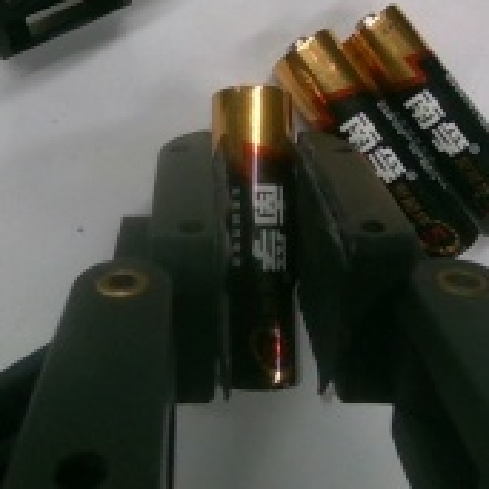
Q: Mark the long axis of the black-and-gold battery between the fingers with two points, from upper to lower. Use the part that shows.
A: (250, 86) and (269, 387)
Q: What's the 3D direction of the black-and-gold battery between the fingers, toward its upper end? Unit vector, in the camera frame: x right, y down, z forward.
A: [-0.05, -1.00, 0.08]
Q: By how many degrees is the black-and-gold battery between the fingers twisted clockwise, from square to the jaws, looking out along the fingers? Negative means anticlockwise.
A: -3
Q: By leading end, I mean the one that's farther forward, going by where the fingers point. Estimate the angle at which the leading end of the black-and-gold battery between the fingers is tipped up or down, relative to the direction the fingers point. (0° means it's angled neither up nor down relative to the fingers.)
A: 59° up
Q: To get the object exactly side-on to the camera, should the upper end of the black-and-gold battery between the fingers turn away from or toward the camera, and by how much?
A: Turn it 6° toward the camera
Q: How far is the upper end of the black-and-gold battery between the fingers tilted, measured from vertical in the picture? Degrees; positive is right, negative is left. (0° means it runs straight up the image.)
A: -4
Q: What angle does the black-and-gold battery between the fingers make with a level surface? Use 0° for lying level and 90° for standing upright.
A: 0°
